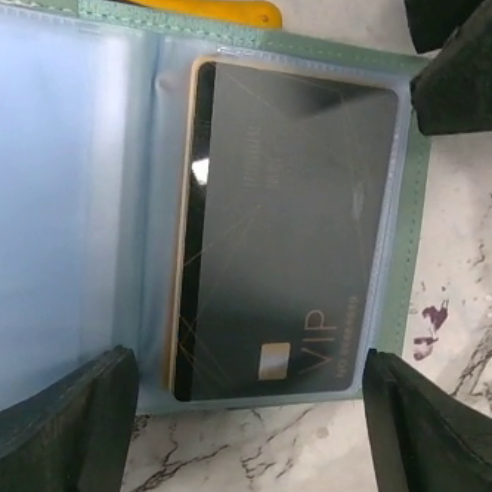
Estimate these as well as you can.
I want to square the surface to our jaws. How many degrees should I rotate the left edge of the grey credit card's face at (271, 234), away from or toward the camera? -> turn it away from the camera by 21 deg
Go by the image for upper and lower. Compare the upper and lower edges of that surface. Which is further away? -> lower
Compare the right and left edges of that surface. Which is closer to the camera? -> left
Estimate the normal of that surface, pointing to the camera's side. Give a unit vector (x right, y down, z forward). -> (0.31, 0.23, -0.92)
